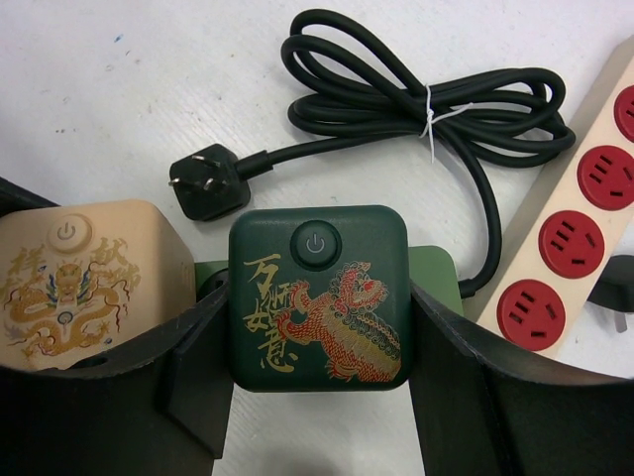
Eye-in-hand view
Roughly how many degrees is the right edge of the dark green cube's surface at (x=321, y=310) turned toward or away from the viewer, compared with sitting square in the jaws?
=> toward by 2°
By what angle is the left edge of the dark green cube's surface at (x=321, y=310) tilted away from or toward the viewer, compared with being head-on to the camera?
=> away by 2°
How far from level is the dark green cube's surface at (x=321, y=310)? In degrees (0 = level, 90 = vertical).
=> 8°
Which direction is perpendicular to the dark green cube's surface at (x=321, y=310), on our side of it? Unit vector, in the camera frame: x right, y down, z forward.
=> [-0.05, -0.21, -0.98]
